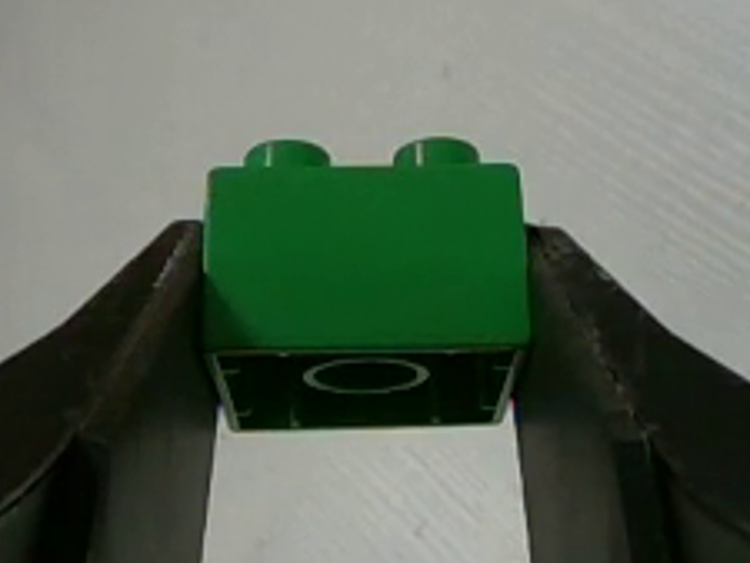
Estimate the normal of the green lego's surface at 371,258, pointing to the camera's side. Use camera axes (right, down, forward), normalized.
x=-0.01, y=-0.29, z=-0.96
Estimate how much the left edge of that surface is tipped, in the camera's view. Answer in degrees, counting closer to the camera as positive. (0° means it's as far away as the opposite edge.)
-1
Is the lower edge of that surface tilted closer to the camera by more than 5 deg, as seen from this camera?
Yes
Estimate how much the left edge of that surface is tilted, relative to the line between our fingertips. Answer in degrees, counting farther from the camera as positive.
0
